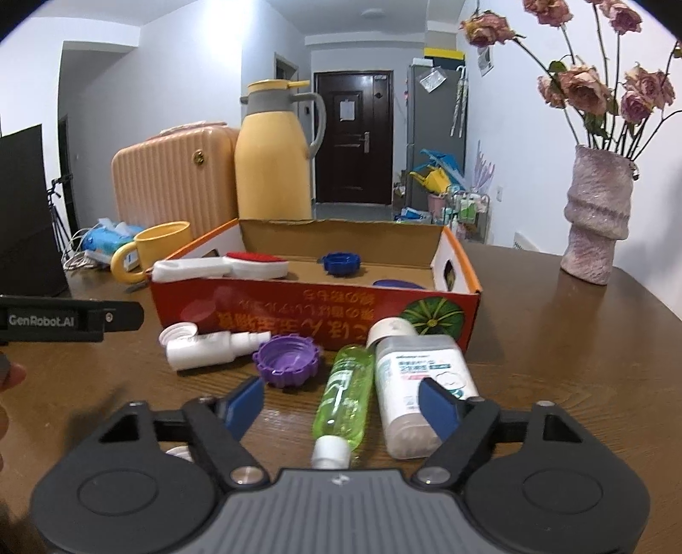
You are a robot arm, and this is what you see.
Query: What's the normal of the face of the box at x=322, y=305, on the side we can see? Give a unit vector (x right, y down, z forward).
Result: (-0.17, 0.43, -0.89)
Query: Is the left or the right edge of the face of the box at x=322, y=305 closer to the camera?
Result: Right
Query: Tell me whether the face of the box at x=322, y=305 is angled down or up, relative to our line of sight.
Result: Down
